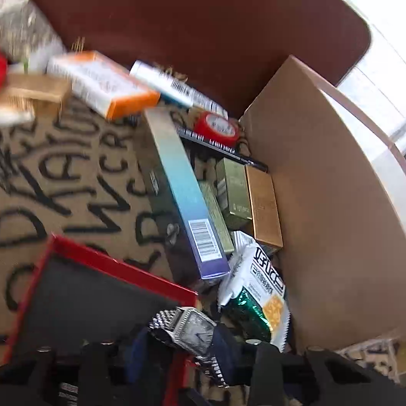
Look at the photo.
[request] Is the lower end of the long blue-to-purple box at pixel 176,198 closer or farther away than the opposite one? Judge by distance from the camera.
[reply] closer
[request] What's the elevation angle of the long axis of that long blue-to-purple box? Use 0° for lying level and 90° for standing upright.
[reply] 4 degrees
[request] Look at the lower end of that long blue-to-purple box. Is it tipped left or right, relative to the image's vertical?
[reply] right
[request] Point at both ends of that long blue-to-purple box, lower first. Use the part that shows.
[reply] 204,287 and 146,109
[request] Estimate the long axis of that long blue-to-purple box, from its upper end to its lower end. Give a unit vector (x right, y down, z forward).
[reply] x=0.31, y=0.87, z=-0.39
